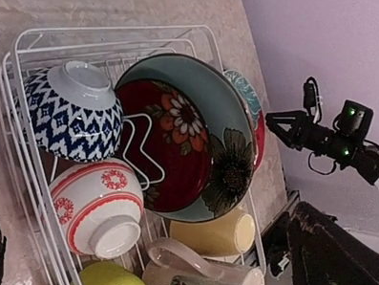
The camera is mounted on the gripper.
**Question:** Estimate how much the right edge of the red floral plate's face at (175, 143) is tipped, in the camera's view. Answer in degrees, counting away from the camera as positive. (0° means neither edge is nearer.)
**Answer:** -35

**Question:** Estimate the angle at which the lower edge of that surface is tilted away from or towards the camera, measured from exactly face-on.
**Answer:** away from the camera by 16°

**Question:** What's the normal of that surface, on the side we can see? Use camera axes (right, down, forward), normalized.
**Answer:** (-0.52, 0.22, -0.82)

